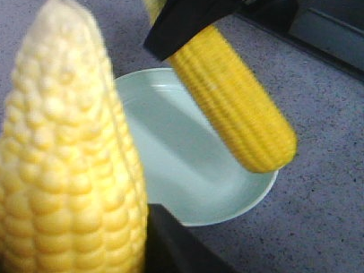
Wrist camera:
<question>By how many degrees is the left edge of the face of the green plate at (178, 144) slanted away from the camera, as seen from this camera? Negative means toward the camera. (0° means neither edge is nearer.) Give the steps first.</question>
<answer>Normal (right, down, forward): x=0.16, y=-0.61, z=-0.77
Result: -11</answer>
